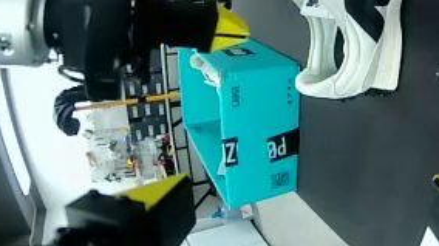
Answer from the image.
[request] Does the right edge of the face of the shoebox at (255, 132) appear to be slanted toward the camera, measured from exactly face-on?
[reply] no
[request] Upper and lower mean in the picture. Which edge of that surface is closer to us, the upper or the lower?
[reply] upper
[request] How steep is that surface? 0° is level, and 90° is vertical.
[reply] 89 deg
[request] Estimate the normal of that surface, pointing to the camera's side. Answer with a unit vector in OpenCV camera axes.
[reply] x=0.32, y=0.39, z=-0.86
